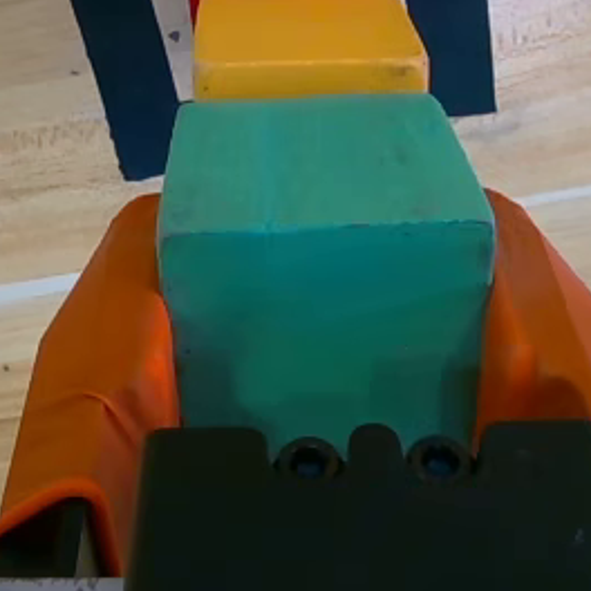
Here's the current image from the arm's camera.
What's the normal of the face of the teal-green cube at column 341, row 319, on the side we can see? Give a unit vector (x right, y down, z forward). [0.04, 0.54, -0.84]
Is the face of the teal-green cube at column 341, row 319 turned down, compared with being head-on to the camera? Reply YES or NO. YES
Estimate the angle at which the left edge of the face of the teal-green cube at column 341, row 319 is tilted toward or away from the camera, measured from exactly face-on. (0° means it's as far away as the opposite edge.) 6° toward the camera.
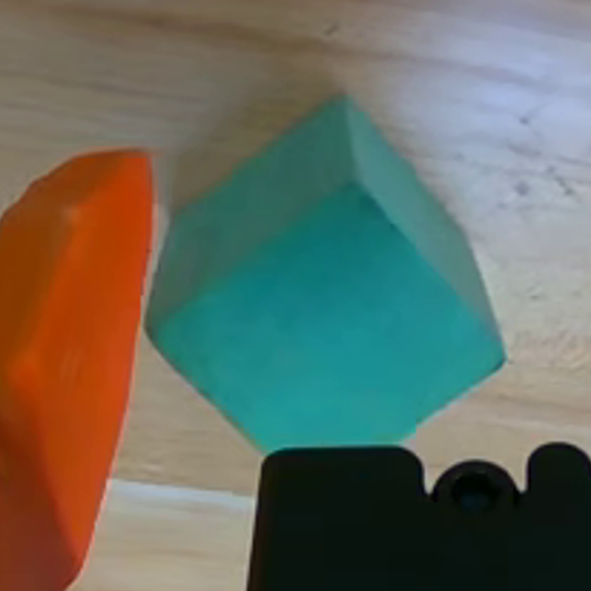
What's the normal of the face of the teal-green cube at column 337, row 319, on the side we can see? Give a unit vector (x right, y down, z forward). [0.00, 0.46, -0.89]
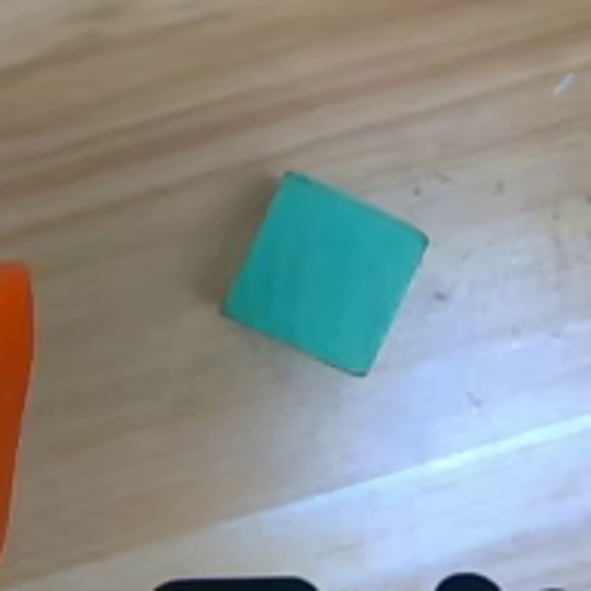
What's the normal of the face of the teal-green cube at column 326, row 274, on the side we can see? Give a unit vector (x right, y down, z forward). [0.05, 0.00, -1.00]
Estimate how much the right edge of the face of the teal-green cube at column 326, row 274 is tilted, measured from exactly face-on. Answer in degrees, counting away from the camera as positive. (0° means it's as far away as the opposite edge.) 4
